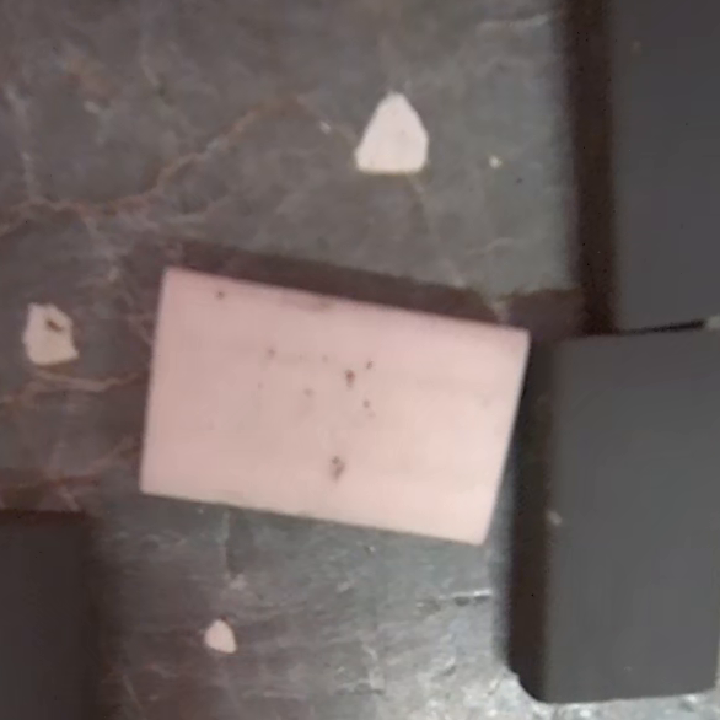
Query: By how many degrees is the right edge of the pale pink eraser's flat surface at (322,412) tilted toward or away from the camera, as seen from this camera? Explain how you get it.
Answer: Normal (right, down, forward): (0.15, 0.01, -0.99)
Result: 6° away
